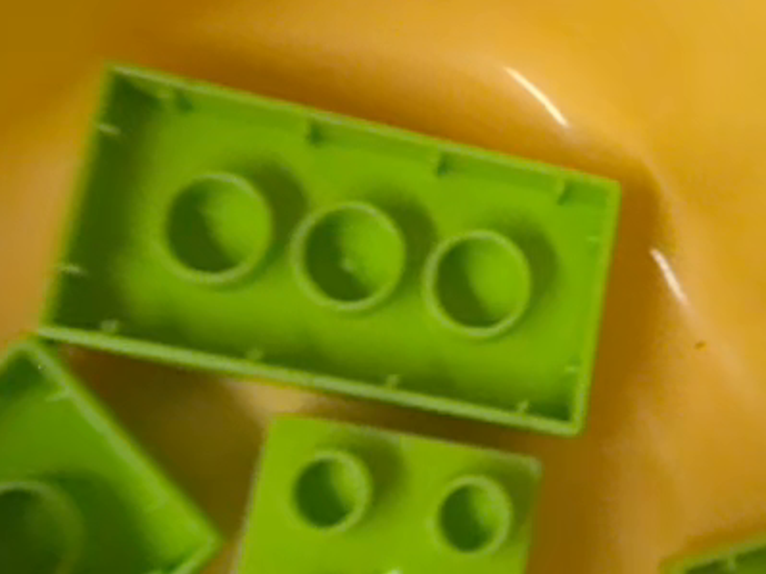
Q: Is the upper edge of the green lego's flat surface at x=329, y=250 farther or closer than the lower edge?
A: Farther.
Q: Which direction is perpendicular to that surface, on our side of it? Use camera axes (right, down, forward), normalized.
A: (0.03, -0.13, -0.99)
